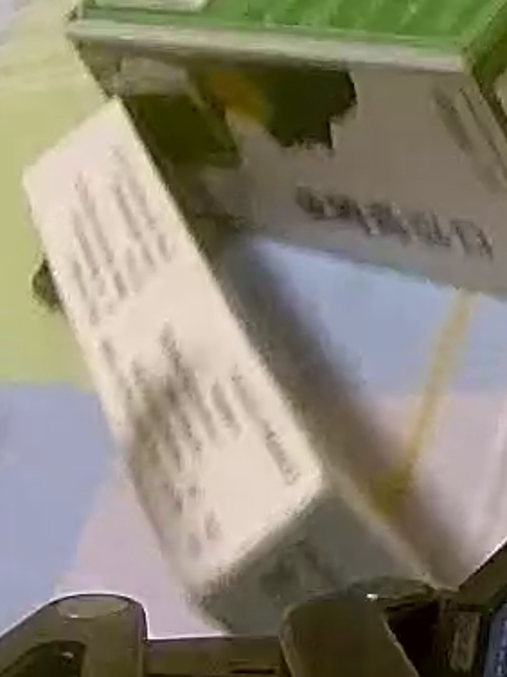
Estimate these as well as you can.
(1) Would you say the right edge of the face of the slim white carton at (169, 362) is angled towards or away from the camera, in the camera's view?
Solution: towards the camera
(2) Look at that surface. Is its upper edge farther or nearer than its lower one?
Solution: farther
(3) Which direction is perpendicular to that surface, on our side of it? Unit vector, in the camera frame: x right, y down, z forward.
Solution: x=-0.55, y=-0.58, z=-0.60
